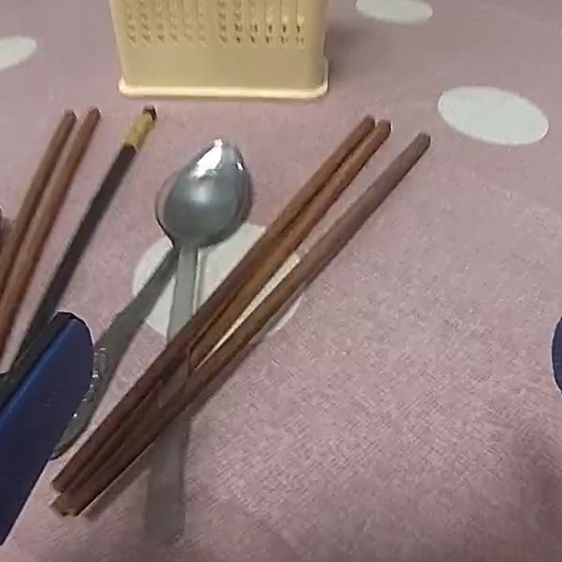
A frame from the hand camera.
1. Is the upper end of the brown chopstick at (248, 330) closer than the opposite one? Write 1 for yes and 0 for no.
0
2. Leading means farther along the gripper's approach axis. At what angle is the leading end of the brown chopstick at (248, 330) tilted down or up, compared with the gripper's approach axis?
Up by 16 deg
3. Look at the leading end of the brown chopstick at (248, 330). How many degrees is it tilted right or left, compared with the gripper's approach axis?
Right by 32 deg
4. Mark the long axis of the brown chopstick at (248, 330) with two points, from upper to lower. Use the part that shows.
(429, 135) and (63, 515)
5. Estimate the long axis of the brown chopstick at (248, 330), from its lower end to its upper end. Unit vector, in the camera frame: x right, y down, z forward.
x=0.57, y=-0.59, z=0.58
